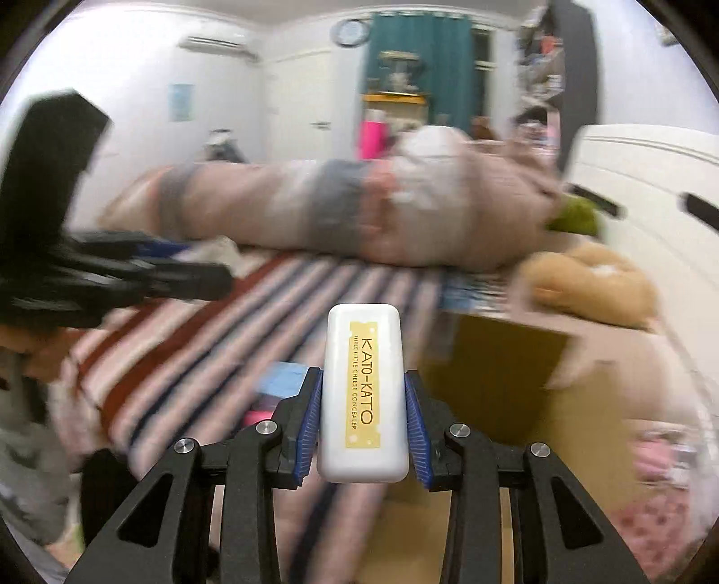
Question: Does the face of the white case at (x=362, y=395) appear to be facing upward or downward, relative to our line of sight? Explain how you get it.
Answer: Normal (right, down, forward): [-0.03, -0.69, -0.72]
Result: Upward

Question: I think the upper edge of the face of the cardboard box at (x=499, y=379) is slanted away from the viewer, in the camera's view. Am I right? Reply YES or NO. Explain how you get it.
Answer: Normal (right, down, forward): [-0.41, 0.46, -0.79]
Result: NO

